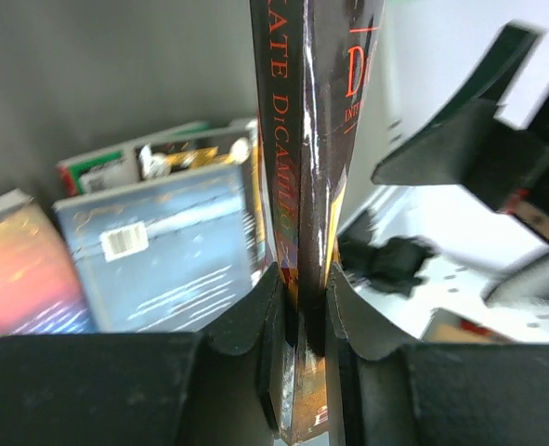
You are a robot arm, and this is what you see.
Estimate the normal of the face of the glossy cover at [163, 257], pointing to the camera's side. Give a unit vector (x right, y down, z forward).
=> [0.62, 0.28, -0.73]
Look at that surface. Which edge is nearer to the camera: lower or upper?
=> The upper edge.
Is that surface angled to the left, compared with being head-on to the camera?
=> No.
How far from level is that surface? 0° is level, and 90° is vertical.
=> 8°.
